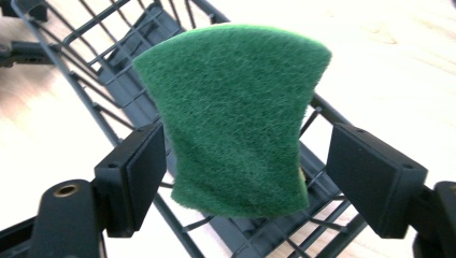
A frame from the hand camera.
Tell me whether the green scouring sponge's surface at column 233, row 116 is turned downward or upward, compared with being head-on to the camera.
Down
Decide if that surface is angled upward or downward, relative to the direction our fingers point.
Down
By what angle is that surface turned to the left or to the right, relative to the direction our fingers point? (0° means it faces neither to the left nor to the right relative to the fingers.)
7 degrees left
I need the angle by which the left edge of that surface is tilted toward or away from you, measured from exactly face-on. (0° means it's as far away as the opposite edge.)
6 degrees away
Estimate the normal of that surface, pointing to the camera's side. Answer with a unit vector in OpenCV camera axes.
[-0.11, 0.48, -0.87]
